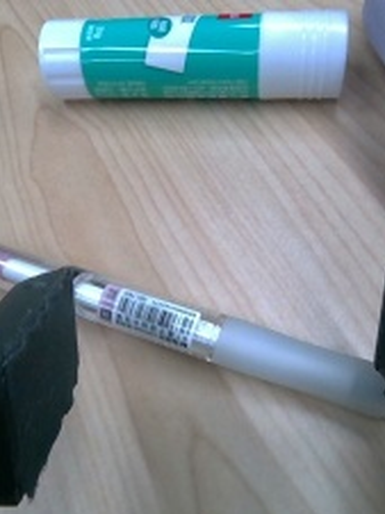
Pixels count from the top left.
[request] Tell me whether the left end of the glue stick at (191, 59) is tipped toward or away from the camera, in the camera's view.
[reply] Away
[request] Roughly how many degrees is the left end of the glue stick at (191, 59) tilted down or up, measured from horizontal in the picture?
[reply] 1 degree down
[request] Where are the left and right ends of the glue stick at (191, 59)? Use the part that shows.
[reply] (38, 63) and (345, 56)
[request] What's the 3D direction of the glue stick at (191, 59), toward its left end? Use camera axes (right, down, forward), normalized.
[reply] [-0.99, -0.04, 0.16]
